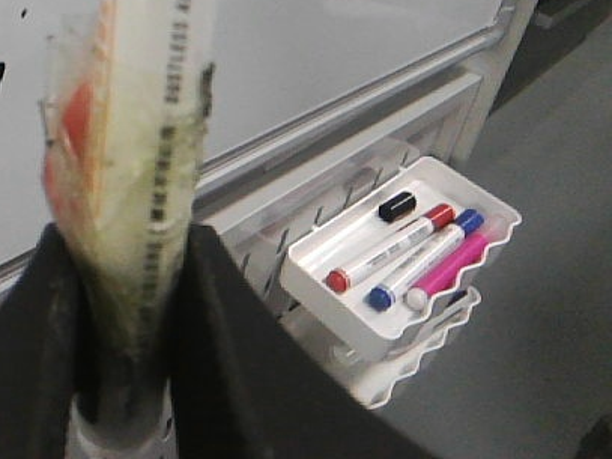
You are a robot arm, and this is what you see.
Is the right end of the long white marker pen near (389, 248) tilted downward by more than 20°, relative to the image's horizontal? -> no
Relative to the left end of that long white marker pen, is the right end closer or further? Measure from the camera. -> further
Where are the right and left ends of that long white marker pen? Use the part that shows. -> (452, 208) and (328, 287)
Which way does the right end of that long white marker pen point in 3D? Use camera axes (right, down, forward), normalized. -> [0.65, -0.37, 0.66]
